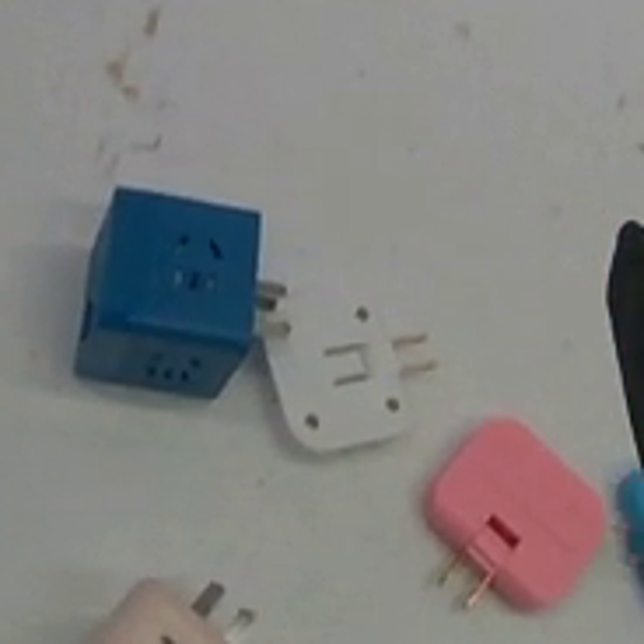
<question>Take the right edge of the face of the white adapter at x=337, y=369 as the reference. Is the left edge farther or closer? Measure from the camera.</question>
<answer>closer</answer>
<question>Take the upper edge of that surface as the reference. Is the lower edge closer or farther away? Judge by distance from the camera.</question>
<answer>closer</answer>
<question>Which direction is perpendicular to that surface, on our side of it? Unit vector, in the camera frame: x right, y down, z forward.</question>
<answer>(0.32, -0.39, -0.86)</answer>
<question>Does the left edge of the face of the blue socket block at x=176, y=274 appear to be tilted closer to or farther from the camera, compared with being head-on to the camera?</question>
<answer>closer</answer>
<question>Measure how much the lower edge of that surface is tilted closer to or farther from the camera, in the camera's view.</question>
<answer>closer by 24 deg</answer>
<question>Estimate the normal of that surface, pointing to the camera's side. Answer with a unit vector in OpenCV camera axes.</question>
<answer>(0.31, -0.37, -0.88)</answer>
